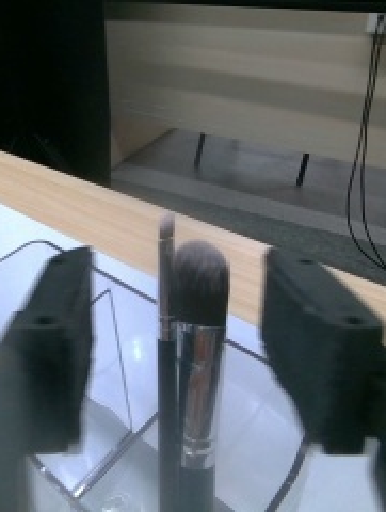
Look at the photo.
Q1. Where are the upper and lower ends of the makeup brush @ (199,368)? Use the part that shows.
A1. (201,242) and (197,511)

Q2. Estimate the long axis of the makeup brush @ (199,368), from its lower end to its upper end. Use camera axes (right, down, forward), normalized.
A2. x=0.01, y=-0.99, z=-0.12

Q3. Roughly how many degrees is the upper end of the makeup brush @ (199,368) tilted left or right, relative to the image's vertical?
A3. 1° right.

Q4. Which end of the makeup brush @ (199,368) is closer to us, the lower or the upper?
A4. Upper.

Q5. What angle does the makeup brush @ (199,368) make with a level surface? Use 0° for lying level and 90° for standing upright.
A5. 60°.

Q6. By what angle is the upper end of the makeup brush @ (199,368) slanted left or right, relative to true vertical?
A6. 1° right.

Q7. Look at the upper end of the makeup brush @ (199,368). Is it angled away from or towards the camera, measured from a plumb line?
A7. Away.

